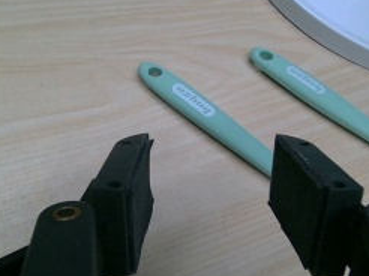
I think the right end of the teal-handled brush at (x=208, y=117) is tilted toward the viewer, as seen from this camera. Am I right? Yes
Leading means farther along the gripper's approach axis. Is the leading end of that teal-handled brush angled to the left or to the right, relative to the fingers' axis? To the left
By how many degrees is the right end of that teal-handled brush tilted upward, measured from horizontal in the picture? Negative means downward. -38
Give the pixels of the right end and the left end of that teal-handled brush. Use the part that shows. (x=275, y=168) and (x=140, y=64)
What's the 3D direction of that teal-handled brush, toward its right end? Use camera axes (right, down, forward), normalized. (0.77, 0.61, -0.20)
